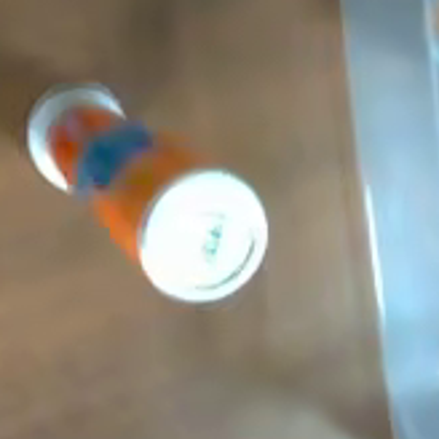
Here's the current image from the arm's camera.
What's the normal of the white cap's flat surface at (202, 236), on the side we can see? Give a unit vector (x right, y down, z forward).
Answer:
[0.35, 0.30, -0.89]
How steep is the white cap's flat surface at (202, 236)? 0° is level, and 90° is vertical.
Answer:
5°.
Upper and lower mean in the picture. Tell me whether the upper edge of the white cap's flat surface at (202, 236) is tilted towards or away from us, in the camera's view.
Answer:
Towards us.
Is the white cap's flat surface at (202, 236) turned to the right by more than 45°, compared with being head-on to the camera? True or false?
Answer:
False.
